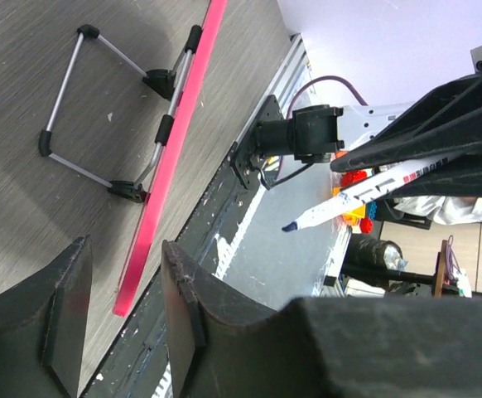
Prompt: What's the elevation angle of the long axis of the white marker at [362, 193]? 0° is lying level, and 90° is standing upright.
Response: 30 degrees

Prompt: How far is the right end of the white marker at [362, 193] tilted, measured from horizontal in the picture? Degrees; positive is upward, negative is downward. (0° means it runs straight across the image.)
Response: 25

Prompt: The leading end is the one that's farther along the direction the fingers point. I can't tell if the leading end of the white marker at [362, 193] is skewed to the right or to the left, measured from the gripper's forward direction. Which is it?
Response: to the right

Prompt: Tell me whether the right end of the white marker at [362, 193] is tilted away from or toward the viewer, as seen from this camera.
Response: away from the viewer

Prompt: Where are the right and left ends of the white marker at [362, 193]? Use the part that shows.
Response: [462, 146] and [283, 231]

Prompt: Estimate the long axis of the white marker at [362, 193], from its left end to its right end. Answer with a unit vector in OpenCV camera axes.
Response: (0.82, -0.38, 0.42)

